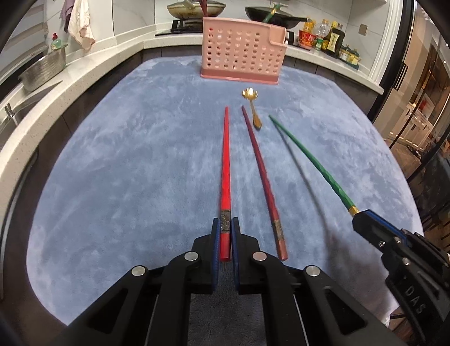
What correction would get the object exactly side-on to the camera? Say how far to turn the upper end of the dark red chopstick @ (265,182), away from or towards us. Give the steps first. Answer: Ends: upper (242,105); lower (283,261)
Axis, lower to upper (right, down, forward): [-0.10, -0.80, 0.59]
Result: Turn it 39° towards us.
